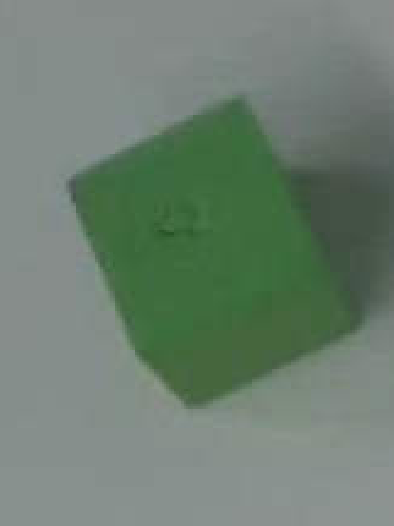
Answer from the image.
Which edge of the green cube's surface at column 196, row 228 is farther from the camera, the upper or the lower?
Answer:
upper
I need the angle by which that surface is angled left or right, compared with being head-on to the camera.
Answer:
left by 14°
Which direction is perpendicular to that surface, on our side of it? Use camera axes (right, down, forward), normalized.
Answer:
(-0.22, -0.30, -0.93)
